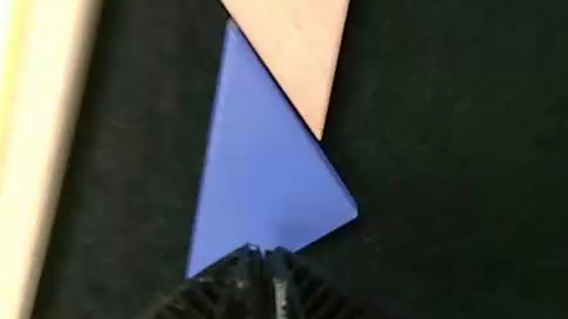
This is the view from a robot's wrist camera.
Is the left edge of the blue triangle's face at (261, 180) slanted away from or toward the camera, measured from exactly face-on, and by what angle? away from the camera by 7 degrees
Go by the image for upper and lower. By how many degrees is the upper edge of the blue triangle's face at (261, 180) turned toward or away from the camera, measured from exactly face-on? toward the camera by 23 degrees
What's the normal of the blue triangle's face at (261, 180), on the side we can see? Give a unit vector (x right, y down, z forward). [-0.07, 0.35, -0.93]
